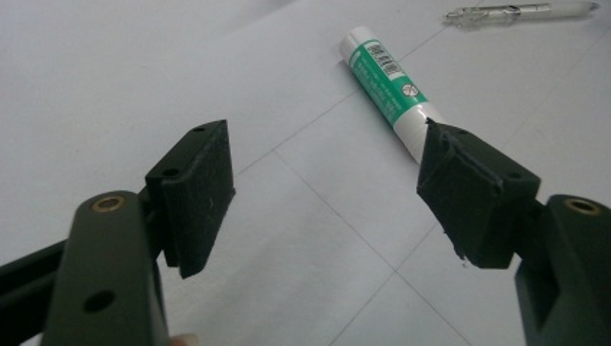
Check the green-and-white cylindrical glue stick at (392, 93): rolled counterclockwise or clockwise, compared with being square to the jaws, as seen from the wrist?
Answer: Counterclockwise
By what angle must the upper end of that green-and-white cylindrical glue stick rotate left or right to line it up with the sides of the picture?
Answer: Turn it 34° right
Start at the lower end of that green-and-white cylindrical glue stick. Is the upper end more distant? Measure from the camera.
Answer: Yes
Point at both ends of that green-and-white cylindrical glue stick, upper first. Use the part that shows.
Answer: (350, 31) and (432, 154)
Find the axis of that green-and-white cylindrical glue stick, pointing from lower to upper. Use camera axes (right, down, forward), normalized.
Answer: [-0.39, -0.84, 0.37]
